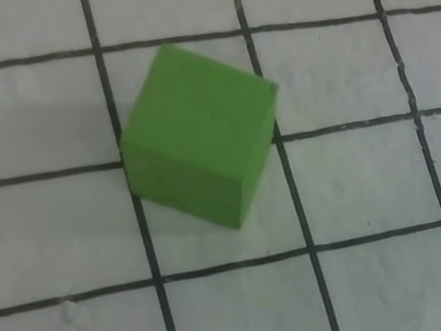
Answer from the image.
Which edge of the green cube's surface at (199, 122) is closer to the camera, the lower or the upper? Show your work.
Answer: Normal (right, down, forward): (0.03, -0.43, -0.90)
Result: Lower
